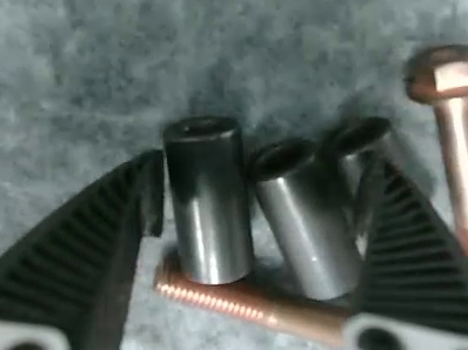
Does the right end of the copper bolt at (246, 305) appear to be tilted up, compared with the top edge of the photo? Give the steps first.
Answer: Ends: right (345, 328); left (153, 283)
Result: No.
